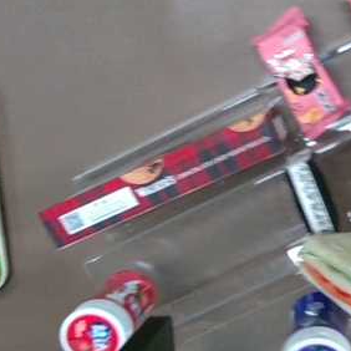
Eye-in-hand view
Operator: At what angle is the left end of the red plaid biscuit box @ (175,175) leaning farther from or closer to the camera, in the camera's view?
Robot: 23° farther
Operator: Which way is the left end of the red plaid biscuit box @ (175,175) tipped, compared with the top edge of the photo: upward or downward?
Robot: Down
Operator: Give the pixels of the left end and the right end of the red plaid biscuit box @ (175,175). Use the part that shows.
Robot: (47,232) and (284,126)
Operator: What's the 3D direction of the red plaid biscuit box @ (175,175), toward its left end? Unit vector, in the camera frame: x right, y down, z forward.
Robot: x=-0.84, y=0.39, z=0.36
